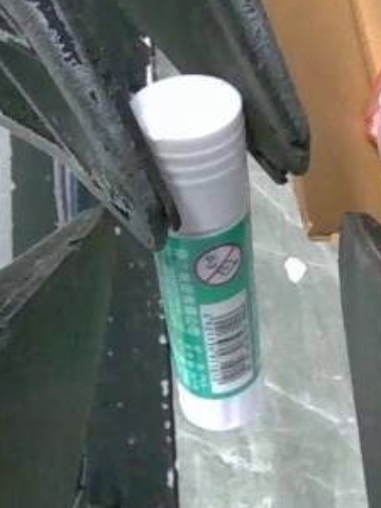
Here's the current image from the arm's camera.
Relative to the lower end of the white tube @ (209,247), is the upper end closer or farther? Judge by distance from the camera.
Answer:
closer
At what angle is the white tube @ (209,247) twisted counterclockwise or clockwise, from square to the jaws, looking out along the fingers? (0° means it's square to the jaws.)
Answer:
1 degree counterclockwise
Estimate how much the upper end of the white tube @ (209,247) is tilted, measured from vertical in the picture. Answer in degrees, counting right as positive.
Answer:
-5
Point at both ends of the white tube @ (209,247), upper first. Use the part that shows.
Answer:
(195,74) and (224,430)
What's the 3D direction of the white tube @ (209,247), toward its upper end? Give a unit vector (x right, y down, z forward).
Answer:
[-0.08, -0.72, -0.69]
